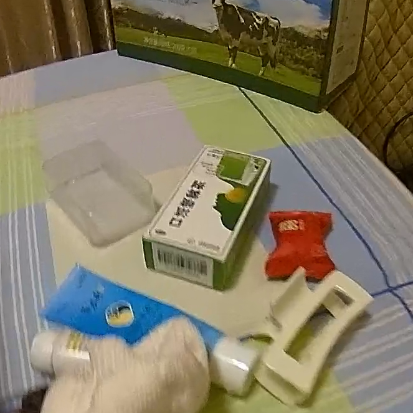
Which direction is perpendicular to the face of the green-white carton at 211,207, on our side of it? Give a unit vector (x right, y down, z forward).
[0.02, -0.75, -0.67]
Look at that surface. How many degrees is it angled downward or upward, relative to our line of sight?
48° up
